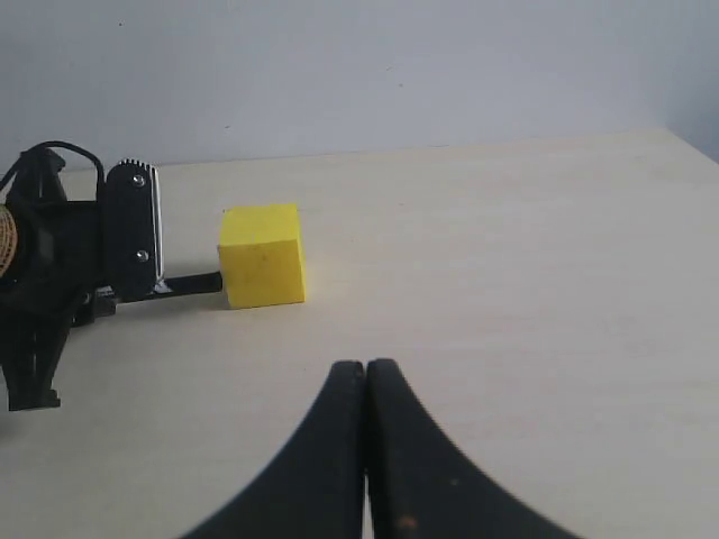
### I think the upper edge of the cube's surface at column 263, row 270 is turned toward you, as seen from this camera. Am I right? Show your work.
Normal (right, down, forward): x=0.09, y=0.54, z=-0.83
Result: yes

